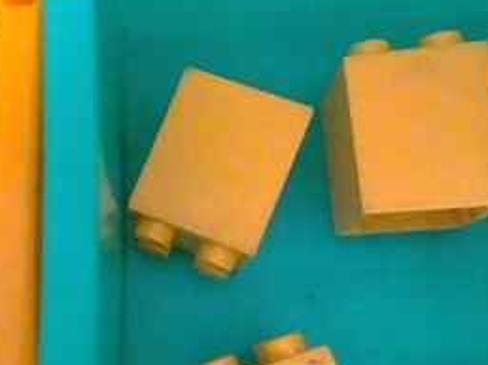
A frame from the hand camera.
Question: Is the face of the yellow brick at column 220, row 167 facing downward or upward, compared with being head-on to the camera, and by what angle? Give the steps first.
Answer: Normal (right, down, forward): (0.10, -0.24, -0.97)
Result: 15 degrees up

